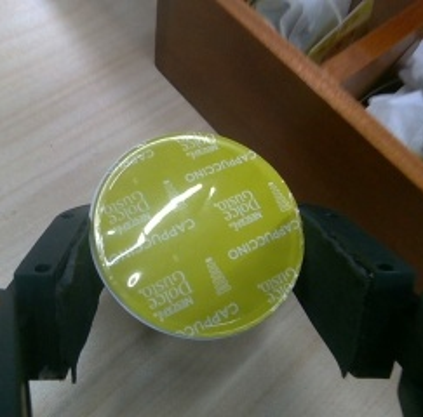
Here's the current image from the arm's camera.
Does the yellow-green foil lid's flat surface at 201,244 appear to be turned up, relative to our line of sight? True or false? True.
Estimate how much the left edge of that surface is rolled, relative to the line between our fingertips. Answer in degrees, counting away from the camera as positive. -3
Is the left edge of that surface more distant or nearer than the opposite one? Nearer.
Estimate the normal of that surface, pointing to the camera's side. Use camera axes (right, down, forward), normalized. [0.18, -0.28, -0.94]
